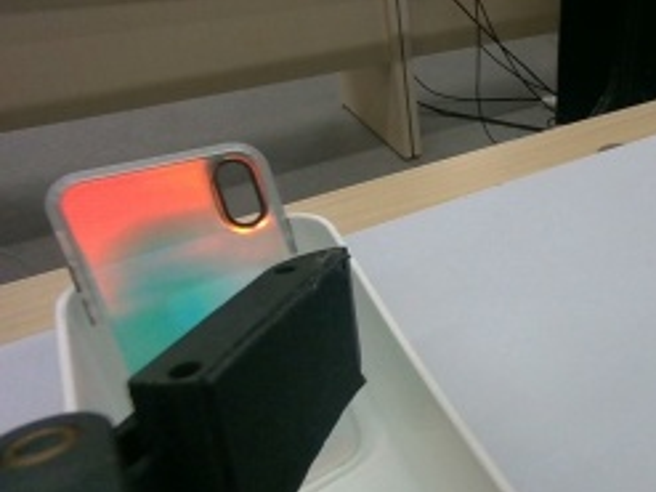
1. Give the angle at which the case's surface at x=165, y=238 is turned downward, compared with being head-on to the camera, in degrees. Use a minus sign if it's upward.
16
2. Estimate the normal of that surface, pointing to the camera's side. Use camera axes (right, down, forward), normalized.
[0.33, 0.28, -0.90]
